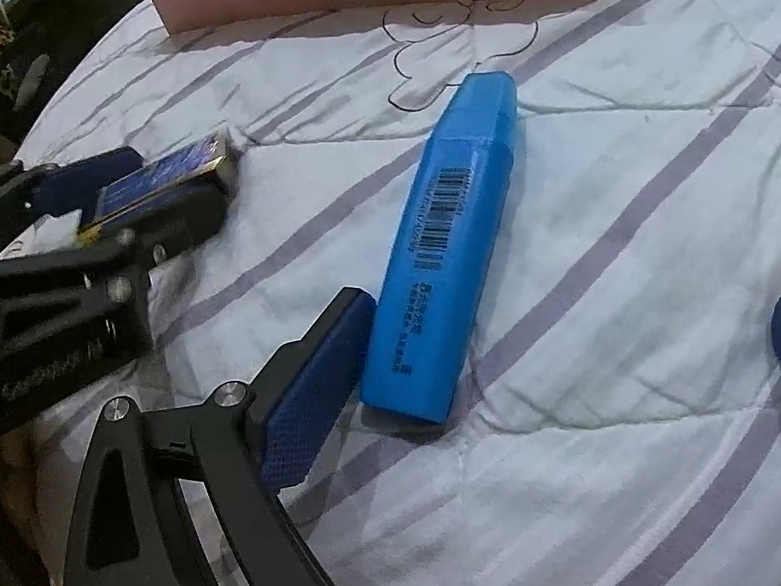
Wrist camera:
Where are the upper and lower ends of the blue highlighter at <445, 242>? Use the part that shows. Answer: <497, 70> and <403, 415>
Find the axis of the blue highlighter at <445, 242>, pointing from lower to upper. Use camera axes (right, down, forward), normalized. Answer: (0.29, -0.92, 0.26)
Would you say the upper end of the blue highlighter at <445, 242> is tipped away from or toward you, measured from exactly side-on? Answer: away
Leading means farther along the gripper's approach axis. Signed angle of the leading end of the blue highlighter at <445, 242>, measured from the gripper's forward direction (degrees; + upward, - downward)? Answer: 39
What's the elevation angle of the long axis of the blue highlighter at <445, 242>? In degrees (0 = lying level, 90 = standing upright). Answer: 6°
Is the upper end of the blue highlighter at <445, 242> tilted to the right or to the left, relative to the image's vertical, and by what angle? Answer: 15° right
